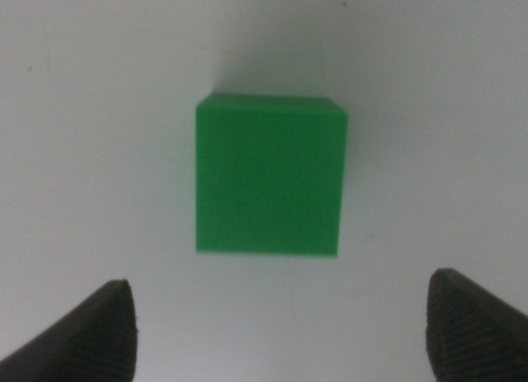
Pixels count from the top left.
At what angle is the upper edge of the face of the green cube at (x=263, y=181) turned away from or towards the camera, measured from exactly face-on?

13 deg towards

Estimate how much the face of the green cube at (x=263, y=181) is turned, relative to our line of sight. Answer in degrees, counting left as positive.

0

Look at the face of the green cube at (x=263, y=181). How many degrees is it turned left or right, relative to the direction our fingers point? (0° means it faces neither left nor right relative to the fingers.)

1 deg right

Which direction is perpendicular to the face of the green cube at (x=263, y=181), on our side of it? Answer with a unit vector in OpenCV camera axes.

x=0.00, y=0.24, z=-0.97

